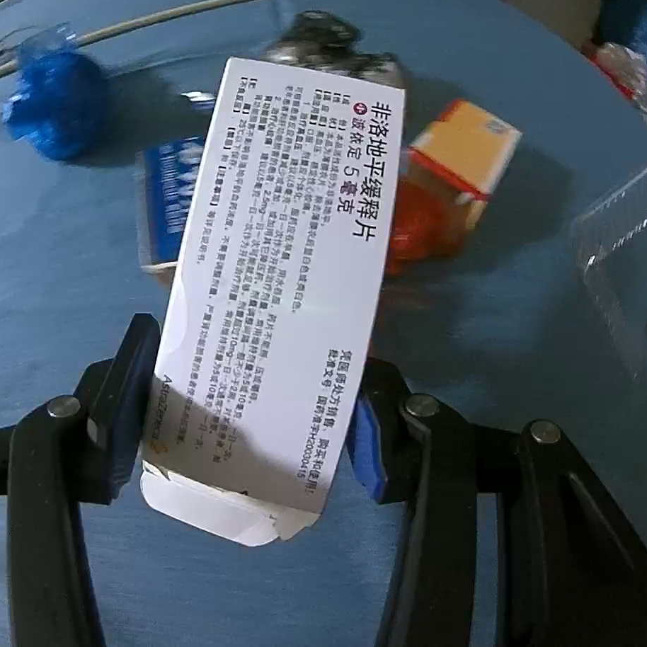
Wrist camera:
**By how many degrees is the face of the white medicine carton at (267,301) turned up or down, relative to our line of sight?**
0 degrees

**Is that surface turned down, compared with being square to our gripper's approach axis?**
no

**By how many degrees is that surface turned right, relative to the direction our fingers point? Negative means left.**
-12

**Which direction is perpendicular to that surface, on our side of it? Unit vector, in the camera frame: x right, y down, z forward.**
[0.04, 0.05, -1.00]

